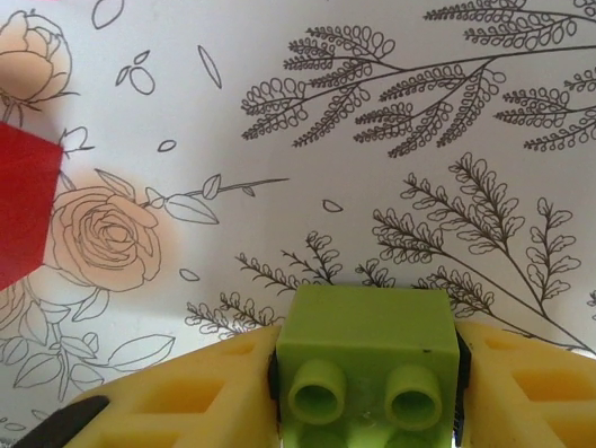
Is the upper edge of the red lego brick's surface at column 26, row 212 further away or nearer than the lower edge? nearer
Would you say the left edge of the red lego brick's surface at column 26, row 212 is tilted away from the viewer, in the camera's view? no
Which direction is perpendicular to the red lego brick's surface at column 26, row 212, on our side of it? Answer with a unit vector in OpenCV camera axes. [0.92, 0.39, -0.06]
